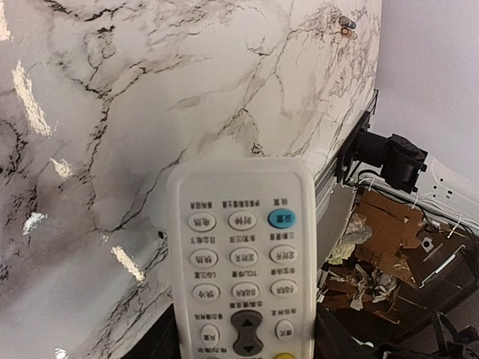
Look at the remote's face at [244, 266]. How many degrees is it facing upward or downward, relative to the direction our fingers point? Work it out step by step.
Normal (right, down, forward): [0.06, -0.12, -0.99]
Fingers: [0.02, -0.39, 0.92]
Result: 30 degrees up

